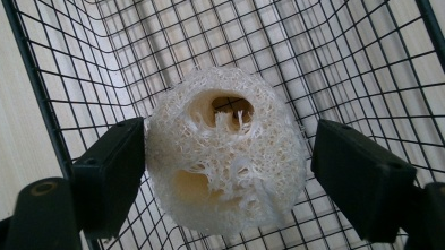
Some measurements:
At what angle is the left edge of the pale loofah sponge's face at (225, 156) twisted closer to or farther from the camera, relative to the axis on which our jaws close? farther by 18 deg
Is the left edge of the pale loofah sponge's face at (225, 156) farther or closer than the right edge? farther
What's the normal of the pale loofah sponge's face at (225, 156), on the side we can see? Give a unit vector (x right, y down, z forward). (-0.23, -0.02, -0.97)
